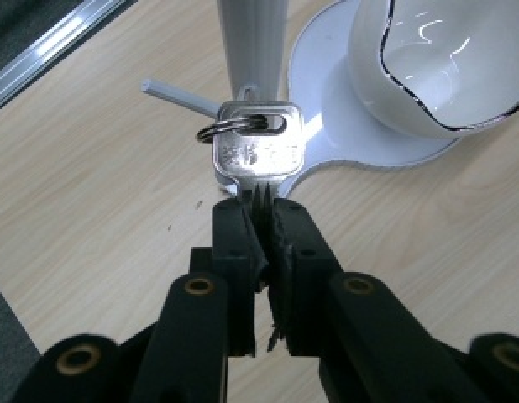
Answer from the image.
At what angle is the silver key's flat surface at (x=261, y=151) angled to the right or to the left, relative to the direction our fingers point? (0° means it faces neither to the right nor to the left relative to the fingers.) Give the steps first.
Normal (right, down, forward): [0.11, 0.11, -0.99]
Fingers: [-0.08, -0.30, 0.95]
Result: to the right by 1°
